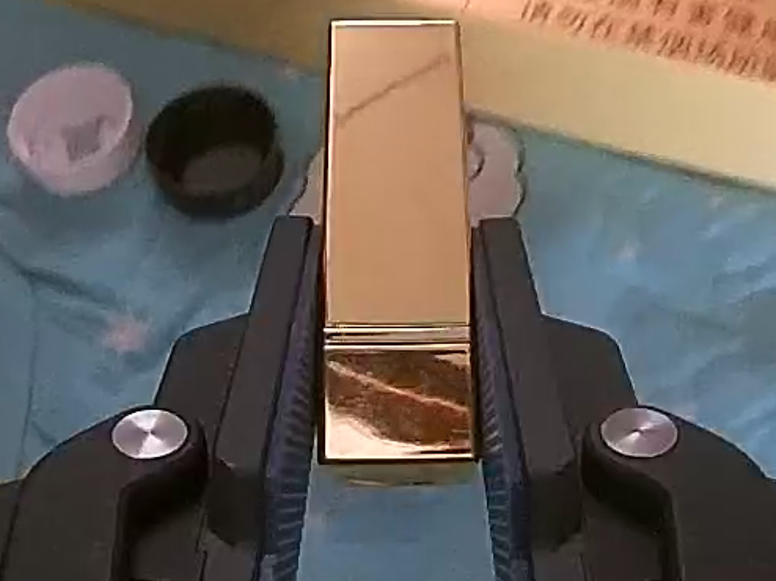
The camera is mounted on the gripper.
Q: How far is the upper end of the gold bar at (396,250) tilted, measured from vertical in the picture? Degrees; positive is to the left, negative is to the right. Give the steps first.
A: Ends: upper (388,20); lower (405,478)
Result: 2
